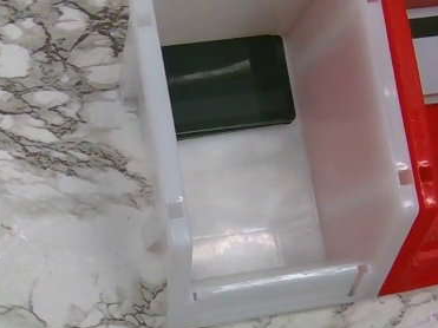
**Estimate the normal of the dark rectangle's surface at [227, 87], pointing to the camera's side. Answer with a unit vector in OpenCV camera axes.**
(0.27, -0.26, -0.93)

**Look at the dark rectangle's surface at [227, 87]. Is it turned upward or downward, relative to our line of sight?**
up

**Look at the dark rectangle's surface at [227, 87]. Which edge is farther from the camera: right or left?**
right

